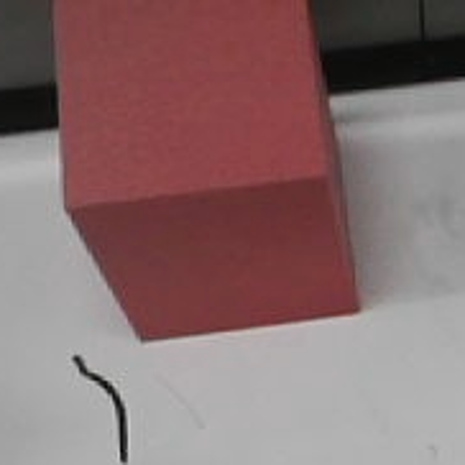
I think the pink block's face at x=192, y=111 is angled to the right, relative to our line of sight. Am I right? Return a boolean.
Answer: False
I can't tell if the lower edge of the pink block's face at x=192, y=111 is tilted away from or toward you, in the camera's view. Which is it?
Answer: Toward.
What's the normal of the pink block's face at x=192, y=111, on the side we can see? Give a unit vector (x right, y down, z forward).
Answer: x=-0.20, y=-0.54, z=-0.82
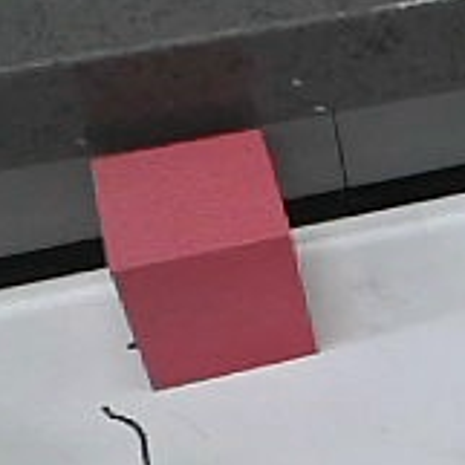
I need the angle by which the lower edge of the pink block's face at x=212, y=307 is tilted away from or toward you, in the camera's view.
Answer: Away by 43°.
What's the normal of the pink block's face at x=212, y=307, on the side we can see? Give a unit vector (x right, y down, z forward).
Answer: x=0.15, y=0.64, z=-0.75
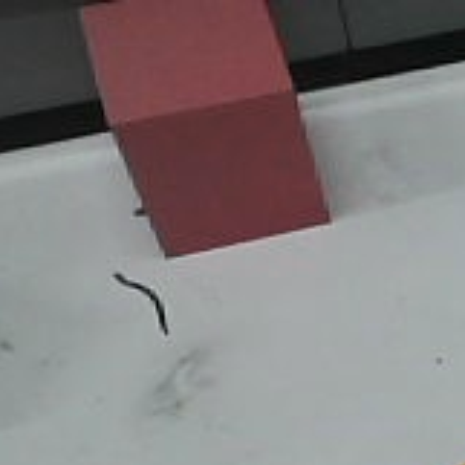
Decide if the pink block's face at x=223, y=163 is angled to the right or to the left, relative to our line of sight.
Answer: Right.
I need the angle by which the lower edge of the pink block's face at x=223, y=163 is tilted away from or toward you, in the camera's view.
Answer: Away by 41°.
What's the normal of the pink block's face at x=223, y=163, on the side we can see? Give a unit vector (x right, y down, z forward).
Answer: x=0.17, y=0.67, z=-0.72
